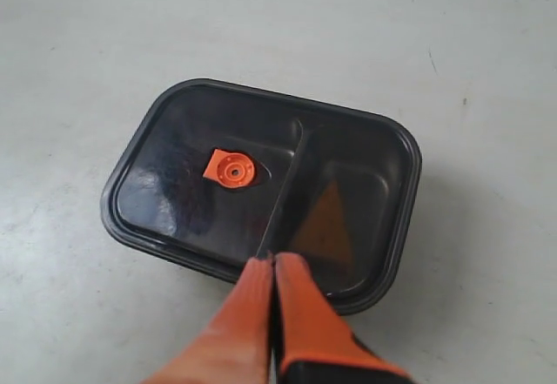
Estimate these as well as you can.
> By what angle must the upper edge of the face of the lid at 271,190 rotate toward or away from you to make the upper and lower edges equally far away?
turn it 25 degrees toward me
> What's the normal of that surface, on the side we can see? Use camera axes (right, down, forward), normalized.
(-0.11, -0.42, -0.90)
